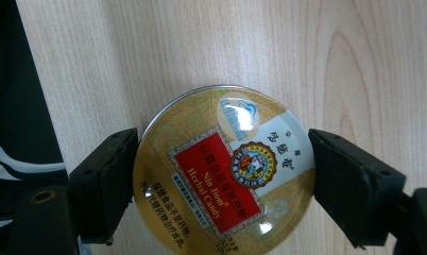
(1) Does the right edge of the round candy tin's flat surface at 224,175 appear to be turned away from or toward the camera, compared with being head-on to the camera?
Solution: Away from the camera
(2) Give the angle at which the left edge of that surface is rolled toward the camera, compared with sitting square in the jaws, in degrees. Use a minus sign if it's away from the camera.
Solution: 3
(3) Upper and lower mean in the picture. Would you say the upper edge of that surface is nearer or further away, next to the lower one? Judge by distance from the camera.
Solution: Nearer
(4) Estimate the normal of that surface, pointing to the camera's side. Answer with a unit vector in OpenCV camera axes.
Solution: [0.12, 0.11, -0.99]
